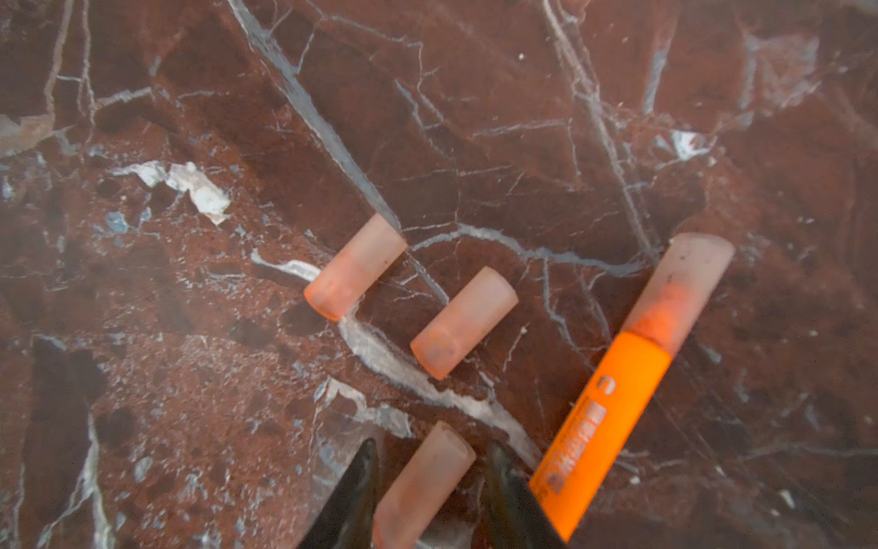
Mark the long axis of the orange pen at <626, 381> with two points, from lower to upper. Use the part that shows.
<544, 519> and <712, 235>
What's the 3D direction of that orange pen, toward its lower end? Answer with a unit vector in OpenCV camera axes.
[-0.59, 0.79, -0.14]
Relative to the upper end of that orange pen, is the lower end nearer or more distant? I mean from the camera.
Nearer
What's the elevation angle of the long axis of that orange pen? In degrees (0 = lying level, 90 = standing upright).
5°
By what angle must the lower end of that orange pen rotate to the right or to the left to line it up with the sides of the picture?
Turn it 31° right
